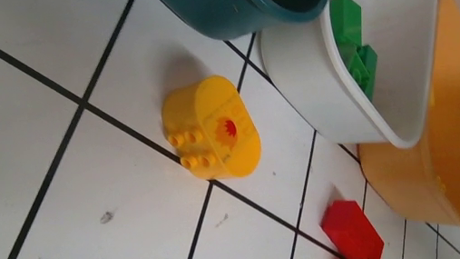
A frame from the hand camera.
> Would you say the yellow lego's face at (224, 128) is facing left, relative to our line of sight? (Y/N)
N
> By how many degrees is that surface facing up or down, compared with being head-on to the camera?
up by 11°
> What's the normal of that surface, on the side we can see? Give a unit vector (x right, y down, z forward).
(0.70, -0.14, -0.70)
